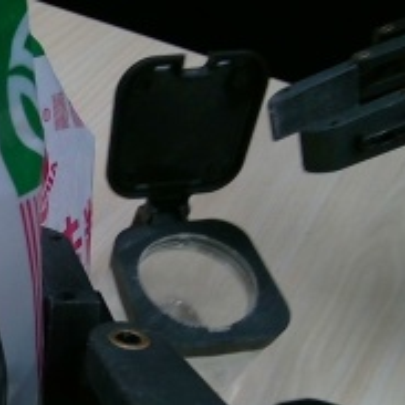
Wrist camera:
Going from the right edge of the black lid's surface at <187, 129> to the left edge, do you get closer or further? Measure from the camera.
closer
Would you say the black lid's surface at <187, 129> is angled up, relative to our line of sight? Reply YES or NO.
NO
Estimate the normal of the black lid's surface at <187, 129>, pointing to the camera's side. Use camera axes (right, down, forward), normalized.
x=0.41, y=0.58, z=-0.70
